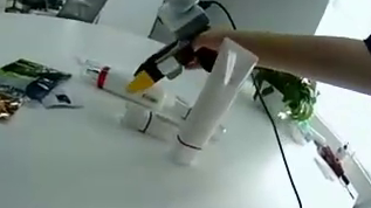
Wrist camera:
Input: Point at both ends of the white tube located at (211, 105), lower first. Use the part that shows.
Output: (177, 162) and (242, 46)
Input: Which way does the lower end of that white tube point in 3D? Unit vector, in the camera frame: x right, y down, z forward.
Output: [-0.46, 0.84, 0.29]
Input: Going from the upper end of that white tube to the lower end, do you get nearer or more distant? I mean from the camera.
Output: More distant
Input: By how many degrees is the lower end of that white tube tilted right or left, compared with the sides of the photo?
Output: 29° left
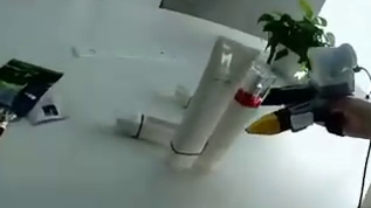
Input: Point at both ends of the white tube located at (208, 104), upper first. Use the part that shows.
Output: (240, 40) and (175, 167)
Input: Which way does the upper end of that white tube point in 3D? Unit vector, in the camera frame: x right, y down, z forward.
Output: [0.37, -0.81, -0.46]
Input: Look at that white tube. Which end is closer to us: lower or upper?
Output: The upper end
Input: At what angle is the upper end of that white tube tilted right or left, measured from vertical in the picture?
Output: 27° right
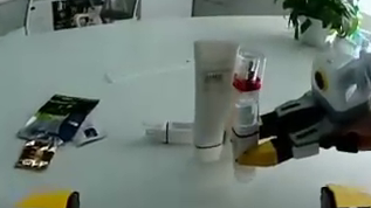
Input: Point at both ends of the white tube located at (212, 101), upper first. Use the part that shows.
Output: (217, 40) and (207, 161)
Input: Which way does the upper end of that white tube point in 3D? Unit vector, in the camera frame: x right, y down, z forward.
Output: [0.02, -0.87, -0.50]
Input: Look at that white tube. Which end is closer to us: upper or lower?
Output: The upper end
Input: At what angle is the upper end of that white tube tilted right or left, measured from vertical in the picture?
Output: 5° right
